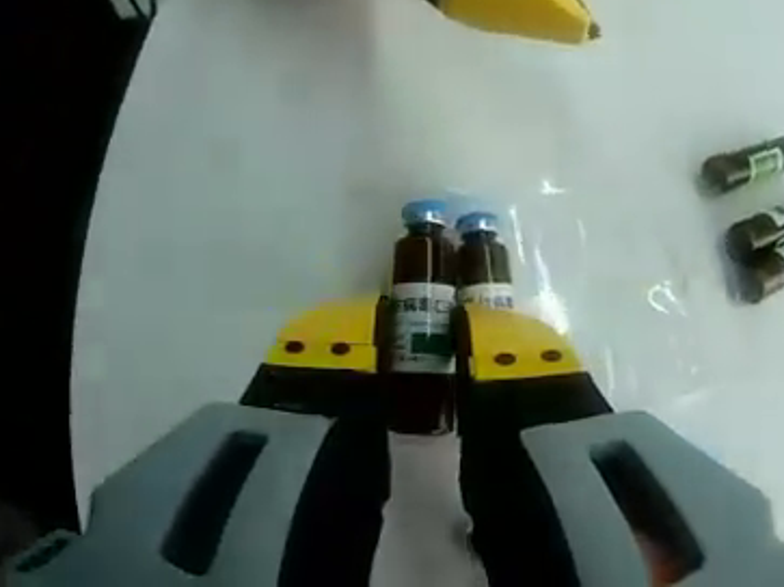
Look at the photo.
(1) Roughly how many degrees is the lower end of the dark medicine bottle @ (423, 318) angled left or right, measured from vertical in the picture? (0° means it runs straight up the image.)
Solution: 0°.
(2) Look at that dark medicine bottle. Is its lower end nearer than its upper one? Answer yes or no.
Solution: Yes.
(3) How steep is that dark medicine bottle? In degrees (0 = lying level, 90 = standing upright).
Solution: 9°.
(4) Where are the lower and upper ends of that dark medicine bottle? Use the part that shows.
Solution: (423, 433) and (423, 201)
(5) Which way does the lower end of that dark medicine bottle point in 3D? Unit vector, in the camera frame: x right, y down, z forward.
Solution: (-0.05, 0.92, -0.40)
